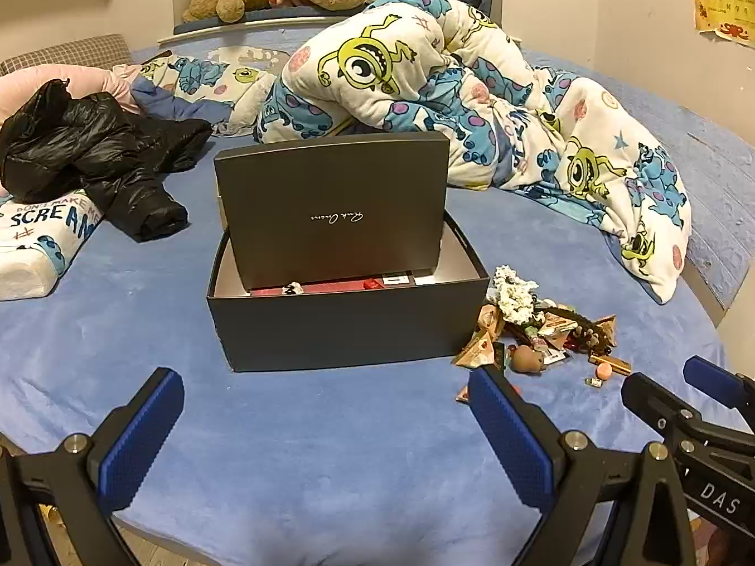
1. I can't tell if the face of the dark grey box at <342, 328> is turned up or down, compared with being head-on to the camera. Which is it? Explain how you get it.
Normal (right, down, forward): (0.17, 0.61, -0.78)
Result: Down
